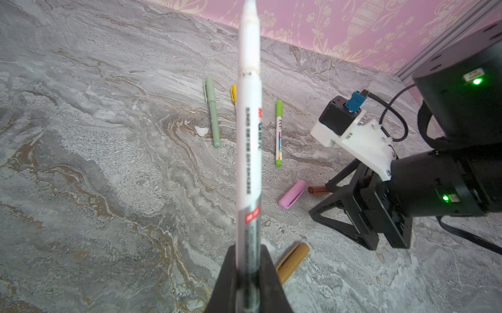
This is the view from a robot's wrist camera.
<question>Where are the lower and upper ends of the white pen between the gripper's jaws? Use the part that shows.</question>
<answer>[247, 312] and [250, 0]</answer>
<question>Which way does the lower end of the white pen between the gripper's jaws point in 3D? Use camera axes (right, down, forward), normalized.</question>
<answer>x=-0.01, y=0.99, z=0.12</answer>
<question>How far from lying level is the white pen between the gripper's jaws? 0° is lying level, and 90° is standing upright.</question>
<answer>35 degrees</answer>
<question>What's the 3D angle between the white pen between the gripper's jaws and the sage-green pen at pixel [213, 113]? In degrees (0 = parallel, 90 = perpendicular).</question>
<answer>34 degrees</answer>
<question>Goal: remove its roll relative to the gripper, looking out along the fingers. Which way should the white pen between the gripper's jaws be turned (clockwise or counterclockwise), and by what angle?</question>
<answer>Turn it 1 degree CCW</answer>
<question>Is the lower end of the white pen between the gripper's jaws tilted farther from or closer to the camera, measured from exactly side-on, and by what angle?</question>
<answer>11 degrees farther</answer>
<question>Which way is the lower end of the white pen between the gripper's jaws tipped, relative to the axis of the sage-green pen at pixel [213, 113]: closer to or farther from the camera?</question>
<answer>Farther</answer>
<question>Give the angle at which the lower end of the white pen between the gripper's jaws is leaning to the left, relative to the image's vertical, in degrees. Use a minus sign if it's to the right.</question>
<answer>1</answer>
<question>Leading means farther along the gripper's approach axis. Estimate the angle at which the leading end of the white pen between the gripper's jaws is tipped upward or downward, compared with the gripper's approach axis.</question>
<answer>69 degrees up</answer>
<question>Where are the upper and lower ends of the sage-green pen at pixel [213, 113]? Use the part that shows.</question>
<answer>[207, 76] and [218, 147]</answer>
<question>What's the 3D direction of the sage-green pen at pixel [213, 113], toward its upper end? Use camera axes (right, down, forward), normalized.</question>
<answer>x=-0.22, y=-0.88, z=0.42</answer>
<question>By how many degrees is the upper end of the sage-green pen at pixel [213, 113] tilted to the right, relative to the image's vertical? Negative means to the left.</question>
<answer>-9</answer>
